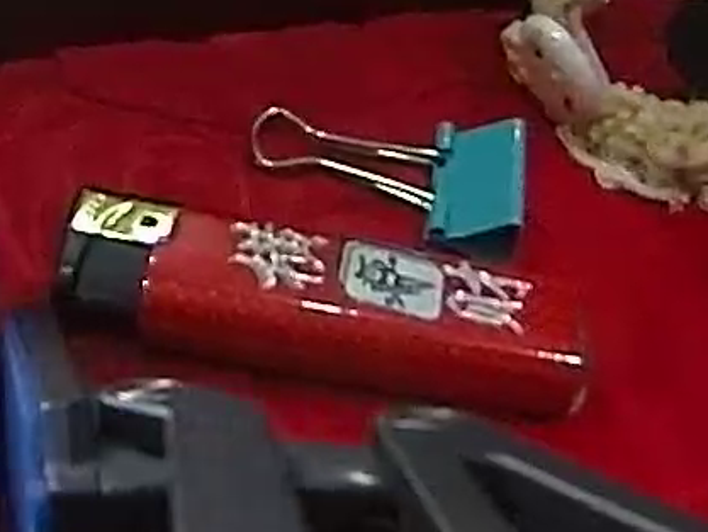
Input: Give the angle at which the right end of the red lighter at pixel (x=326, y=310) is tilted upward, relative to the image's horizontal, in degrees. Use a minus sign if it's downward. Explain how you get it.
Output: Ends: right (x=592, y=362); left (x=59, y=252)
Result: -12
